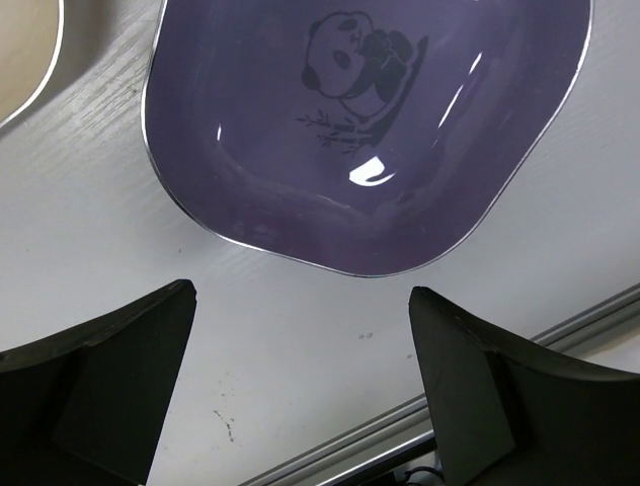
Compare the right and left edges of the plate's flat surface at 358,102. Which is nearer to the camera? The left edge.
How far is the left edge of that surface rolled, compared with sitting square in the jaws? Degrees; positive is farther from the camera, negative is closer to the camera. -10
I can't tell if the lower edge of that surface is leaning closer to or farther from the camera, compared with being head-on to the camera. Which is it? Farther from the camera.
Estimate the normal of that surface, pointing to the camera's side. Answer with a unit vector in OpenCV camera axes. [0.17, 0.52, -0.84]
